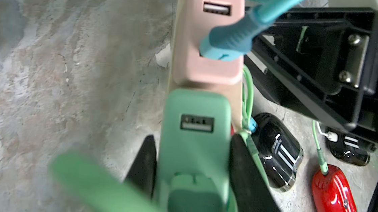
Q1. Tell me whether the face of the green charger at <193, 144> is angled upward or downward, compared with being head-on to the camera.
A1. down

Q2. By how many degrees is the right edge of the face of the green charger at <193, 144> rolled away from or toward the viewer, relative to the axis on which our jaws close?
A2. 6° away

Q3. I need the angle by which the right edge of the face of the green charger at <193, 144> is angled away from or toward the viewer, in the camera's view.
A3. 7° away

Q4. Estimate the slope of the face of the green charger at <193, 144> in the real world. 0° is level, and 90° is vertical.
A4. 26°

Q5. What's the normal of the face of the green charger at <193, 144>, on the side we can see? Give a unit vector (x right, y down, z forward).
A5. x=0.09, y=0.14, z=-0.99

